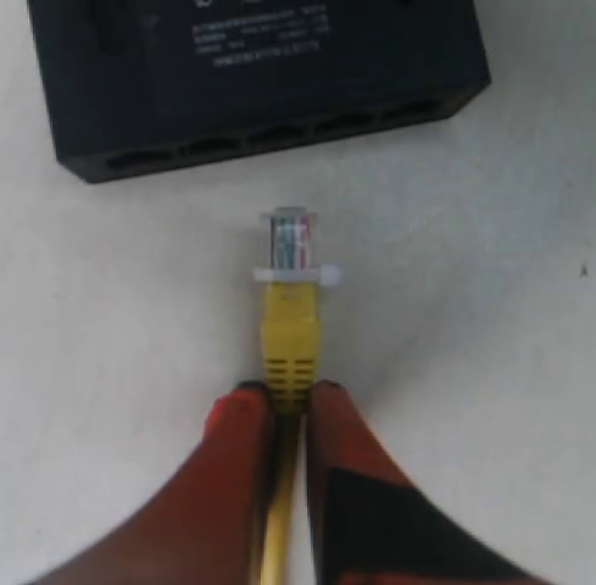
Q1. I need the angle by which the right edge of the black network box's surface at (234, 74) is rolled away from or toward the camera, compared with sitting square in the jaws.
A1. Away by 2 deg

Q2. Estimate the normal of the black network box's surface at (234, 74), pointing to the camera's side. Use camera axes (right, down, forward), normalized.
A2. [0.06, 0.02, -1.00]

